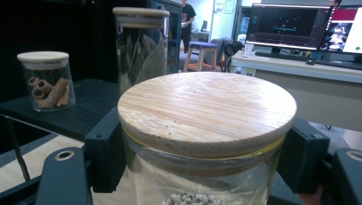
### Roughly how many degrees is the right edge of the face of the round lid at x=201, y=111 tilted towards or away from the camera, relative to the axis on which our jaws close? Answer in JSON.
{"direction": "towards", "degrees": 2}

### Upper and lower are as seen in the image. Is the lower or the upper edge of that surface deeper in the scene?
upper

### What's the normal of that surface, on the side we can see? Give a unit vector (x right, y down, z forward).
(-0.02, -0.89, -0.45)

